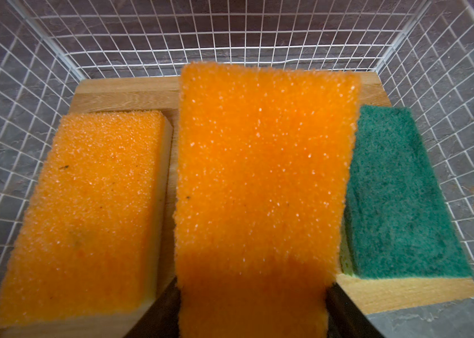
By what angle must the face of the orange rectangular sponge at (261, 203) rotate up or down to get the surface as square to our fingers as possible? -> turn it 22 deg down
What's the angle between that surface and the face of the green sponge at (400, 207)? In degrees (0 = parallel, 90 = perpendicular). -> 29 deg
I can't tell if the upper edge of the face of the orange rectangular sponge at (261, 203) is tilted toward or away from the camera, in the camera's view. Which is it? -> toward
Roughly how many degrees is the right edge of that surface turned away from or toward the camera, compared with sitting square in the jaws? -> 1 deg away
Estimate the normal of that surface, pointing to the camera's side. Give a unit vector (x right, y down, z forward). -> x=-0.06, y=0.09, z=-0.99
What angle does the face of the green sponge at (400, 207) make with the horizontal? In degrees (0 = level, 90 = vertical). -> 1 deg
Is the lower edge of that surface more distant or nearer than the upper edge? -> nearer
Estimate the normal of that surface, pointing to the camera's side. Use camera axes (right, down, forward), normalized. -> x=-0.03, y=-0.41, z=-0.91
